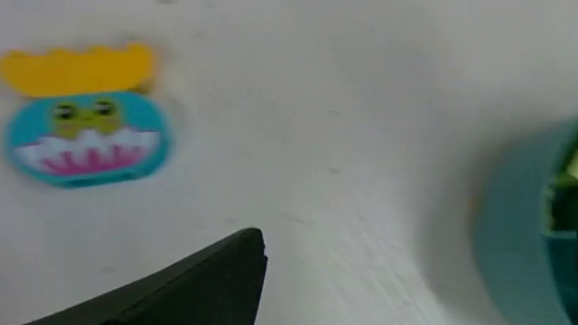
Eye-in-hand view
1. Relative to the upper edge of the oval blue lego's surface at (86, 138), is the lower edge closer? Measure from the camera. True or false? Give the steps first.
Normal (right, down, forward): (0.13, -0.15, -0.98)
Result: true
